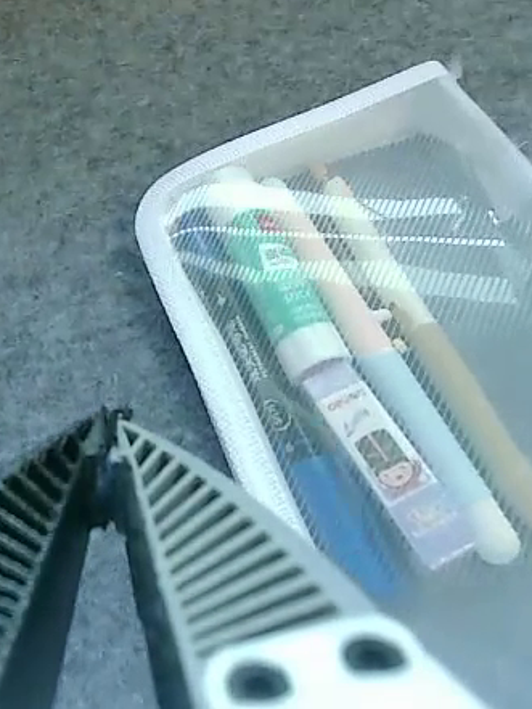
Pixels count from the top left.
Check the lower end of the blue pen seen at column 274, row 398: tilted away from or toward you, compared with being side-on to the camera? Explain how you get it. Ends: lower column 383, row 599; upper column 177, row 218
Axis, upper to lower (right, down, forward): [0.42, 0.77, -0.49]
Result: toward
